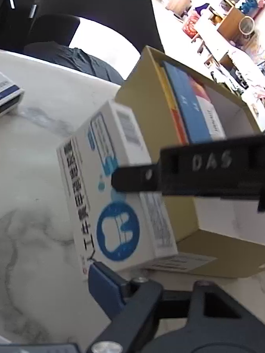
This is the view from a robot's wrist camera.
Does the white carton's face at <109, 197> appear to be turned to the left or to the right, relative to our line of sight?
Left
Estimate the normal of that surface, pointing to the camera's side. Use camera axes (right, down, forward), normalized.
x=-0.61, y=-0.13, z=-0.78
